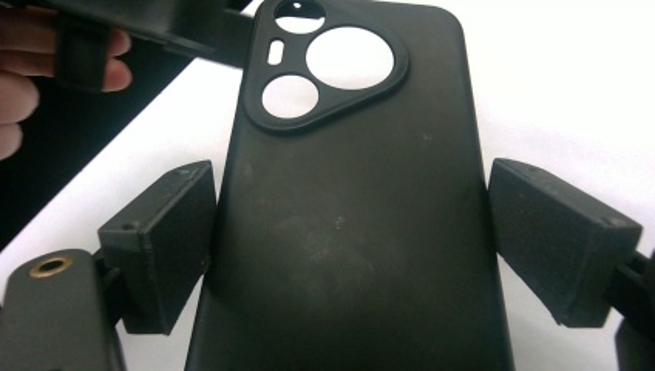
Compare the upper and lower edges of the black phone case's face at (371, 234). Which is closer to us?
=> Lower
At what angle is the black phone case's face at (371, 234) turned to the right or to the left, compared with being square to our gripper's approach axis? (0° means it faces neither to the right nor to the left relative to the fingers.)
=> 0°
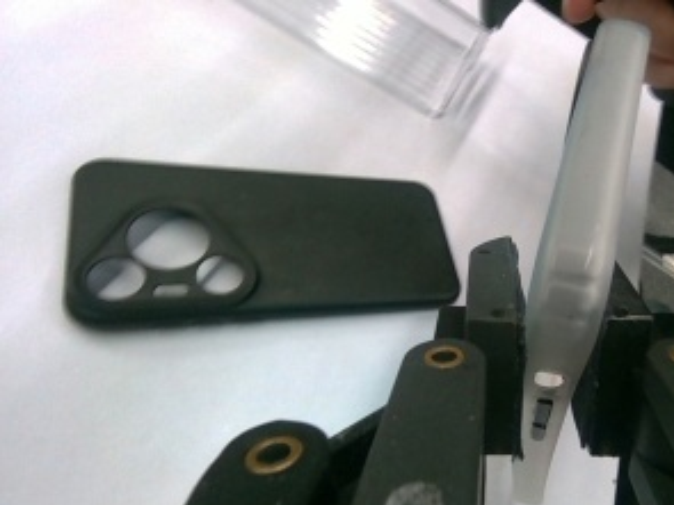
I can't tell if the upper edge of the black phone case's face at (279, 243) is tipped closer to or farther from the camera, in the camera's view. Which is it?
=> Farther
